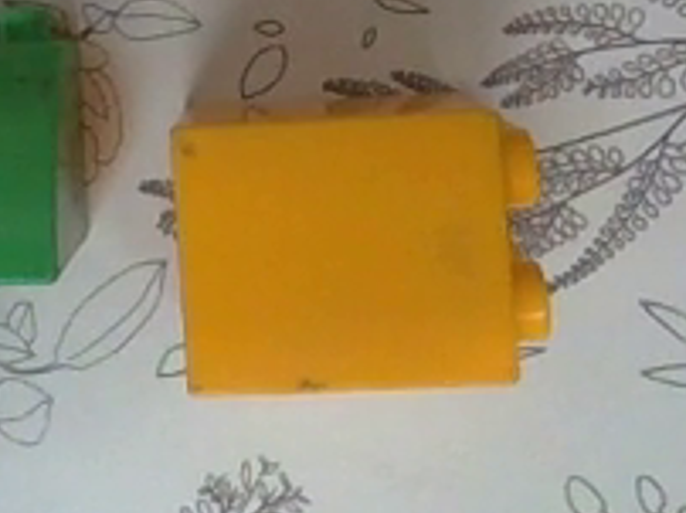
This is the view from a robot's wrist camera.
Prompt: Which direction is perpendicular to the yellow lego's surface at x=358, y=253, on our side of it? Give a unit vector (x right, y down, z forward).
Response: (0.06, 0.17, -0.98)

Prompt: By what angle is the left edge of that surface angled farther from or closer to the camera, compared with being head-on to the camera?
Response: Closer to the camera by 4°.

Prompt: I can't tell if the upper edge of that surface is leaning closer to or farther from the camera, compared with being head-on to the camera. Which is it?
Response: Closer to the camera.

